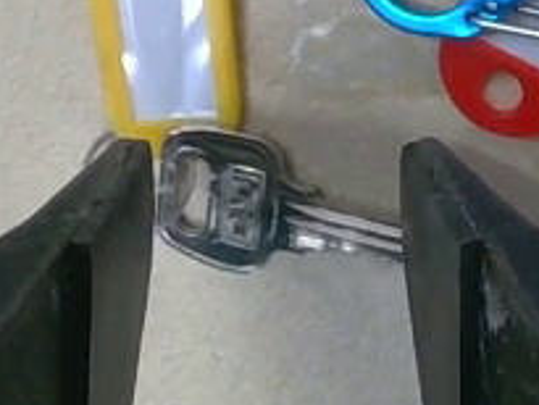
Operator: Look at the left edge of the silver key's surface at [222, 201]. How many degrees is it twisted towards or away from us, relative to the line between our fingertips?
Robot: away from us by 21°
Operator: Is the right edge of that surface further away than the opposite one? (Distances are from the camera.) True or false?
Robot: false
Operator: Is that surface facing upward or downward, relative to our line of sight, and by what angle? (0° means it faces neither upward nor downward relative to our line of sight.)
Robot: downward by 25°
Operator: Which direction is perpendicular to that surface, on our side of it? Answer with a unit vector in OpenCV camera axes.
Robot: x=-0.37, y=0.39, z=-0.84
